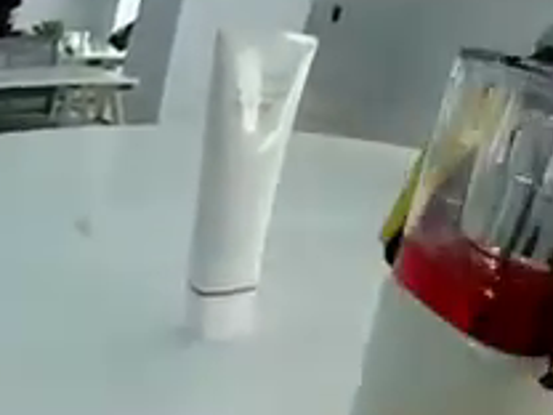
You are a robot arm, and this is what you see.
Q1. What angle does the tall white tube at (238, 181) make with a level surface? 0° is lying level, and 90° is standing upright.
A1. 89 deg

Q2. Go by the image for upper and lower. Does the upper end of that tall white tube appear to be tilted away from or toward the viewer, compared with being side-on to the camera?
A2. toward

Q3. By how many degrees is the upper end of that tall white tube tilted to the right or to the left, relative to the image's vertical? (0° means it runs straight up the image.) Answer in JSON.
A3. {"direction": "right", "degrees": 9}

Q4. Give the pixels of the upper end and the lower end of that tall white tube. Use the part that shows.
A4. (268, 29) and (218, 337)

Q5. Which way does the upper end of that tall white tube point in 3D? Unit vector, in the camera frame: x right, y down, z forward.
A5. [0.16, -0.95, -0.27]

